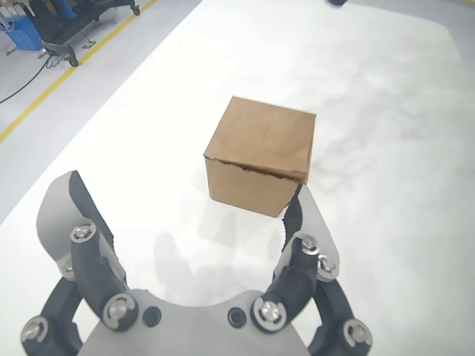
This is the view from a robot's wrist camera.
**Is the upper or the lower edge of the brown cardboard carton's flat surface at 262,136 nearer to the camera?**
lower

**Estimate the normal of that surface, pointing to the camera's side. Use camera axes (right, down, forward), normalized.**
(0.05, -0.53, -0.85)

